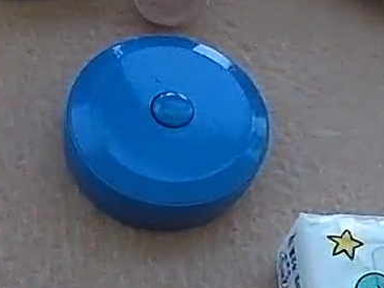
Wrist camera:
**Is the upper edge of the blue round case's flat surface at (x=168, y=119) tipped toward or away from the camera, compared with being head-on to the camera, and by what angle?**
Away by 34°

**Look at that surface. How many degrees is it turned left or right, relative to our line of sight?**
Right by 14°

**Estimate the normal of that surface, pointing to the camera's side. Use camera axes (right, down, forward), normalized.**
x=0.23, y=-0.52, z=-0.82

